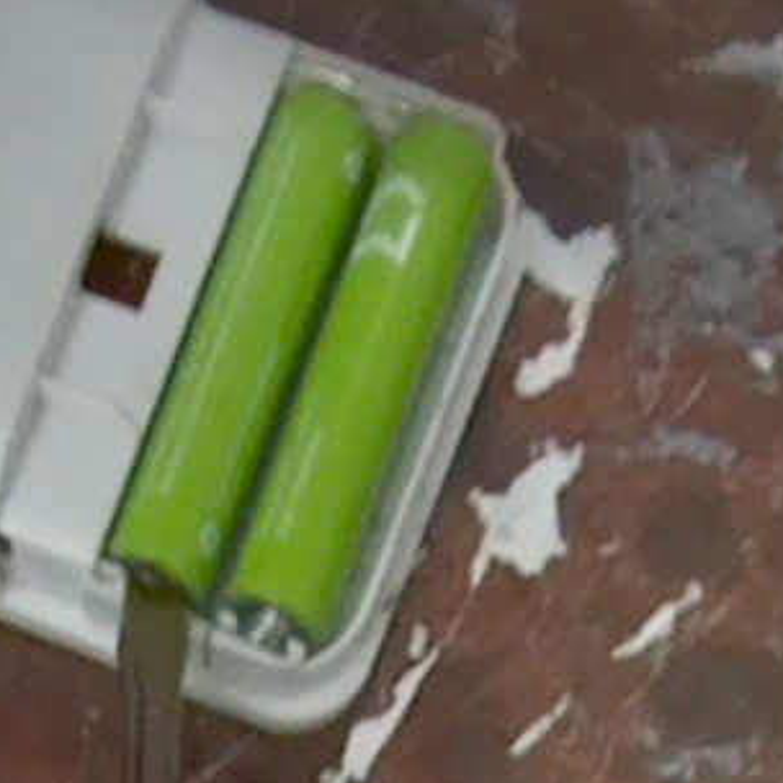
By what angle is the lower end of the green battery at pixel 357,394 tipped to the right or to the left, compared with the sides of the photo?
20 degrees left

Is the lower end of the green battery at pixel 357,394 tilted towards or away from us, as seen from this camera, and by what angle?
32 degrees towards

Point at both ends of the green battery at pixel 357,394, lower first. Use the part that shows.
270,633 and 455,121

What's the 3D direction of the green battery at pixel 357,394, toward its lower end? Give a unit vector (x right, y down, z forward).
[-0.32, 0.79, -0.53]

